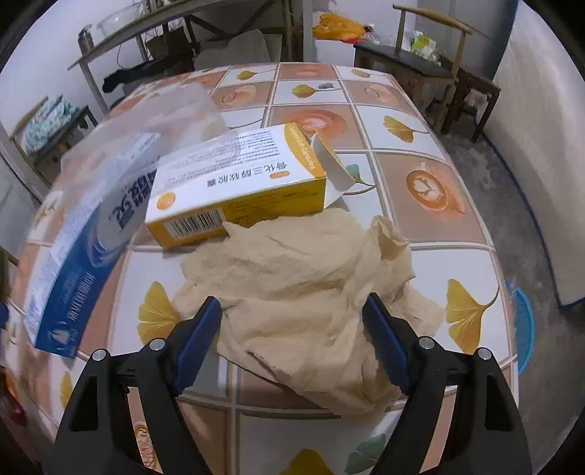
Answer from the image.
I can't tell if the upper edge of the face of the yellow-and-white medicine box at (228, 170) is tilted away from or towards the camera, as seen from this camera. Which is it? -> away from the camera
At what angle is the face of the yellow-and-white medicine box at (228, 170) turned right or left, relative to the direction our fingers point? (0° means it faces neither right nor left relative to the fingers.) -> 3 degrees left
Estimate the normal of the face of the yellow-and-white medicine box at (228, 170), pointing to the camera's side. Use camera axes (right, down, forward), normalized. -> x=-0.03, y=-0.49, z=-0.87
